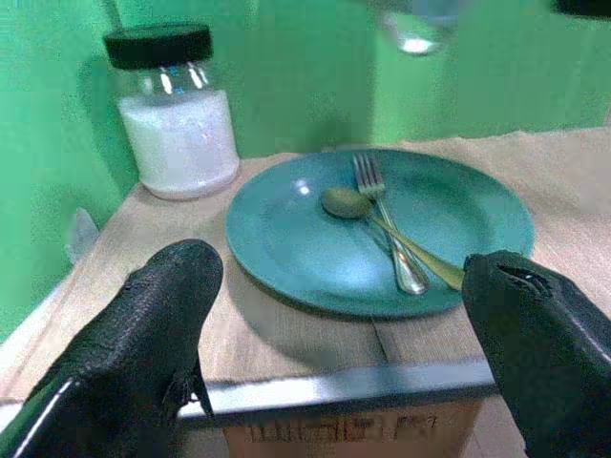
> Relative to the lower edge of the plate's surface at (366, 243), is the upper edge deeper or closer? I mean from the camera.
Deeper.
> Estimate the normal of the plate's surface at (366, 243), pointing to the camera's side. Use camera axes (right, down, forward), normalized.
[-0.06, -0.80, -0.60]
